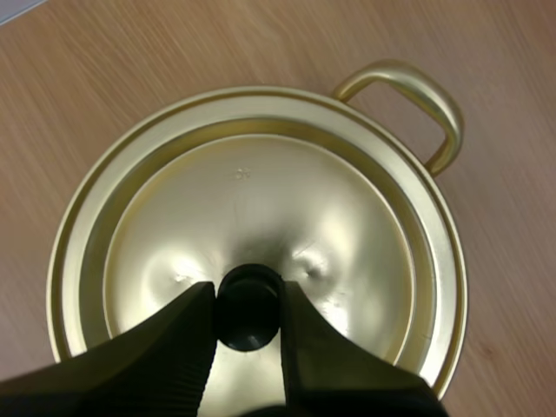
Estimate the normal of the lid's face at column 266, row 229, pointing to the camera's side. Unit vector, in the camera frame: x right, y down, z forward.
[-0.04, 0.10, -0.99]
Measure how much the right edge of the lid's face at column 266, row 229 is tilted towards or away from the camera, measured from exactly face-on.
4 degrees towards the camera.
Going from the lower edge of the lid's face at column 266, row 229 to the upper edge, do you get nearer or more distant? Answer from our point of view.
Nearer.
